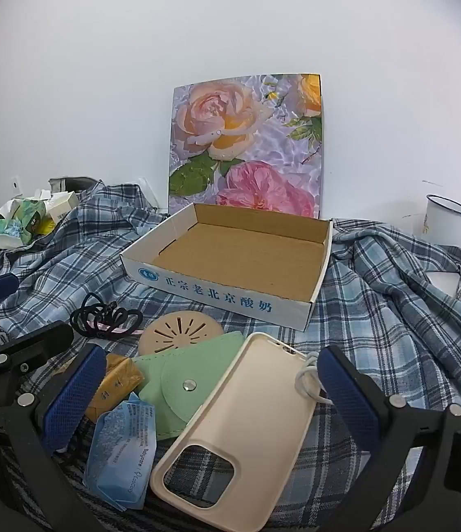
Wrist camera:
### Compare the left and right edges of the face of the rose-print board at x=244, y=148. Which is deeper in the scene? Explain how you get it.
Normal (right, down, forward): (-0.36, 0.23, -0.90)
Result: the left edge

